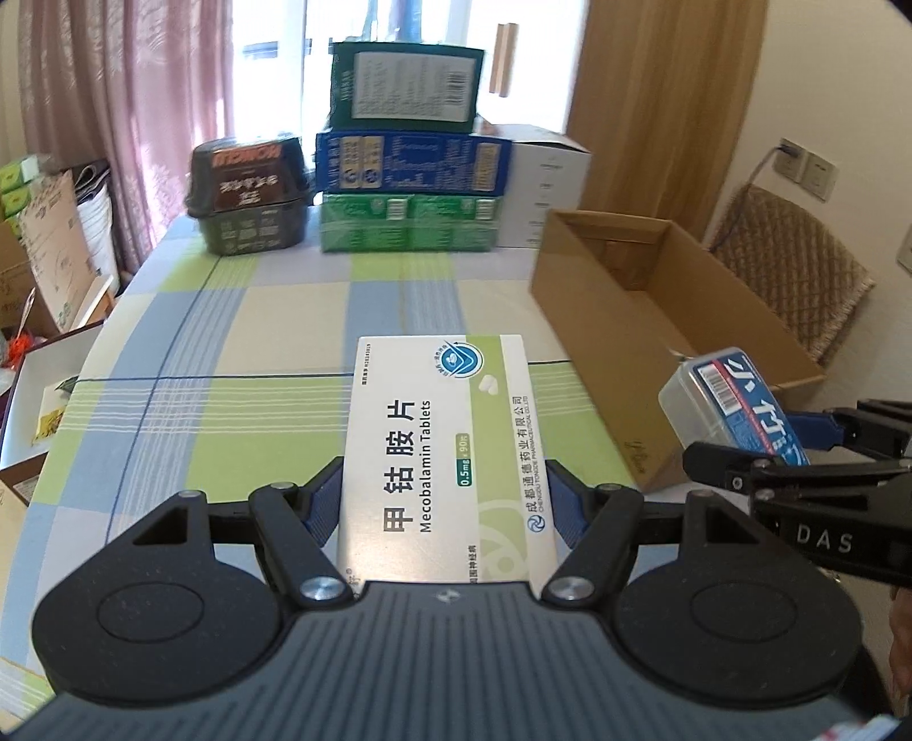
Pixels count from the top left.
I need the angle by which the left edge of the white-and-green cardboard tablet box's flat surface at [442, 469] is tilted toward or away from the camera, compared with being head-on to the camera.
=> 0 deg
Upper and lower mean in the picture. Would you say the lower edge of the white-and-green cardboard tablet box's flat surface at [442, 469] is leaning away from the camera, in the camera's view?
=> Nope
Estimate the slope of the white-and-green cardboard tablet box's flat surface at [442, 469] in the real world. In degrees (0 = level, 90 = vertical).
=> 10 deg
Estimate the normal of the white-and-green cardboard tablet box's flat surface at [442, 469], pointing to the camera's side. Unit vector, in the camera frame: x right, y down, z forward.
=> (0.03, -0.61, -0.79)
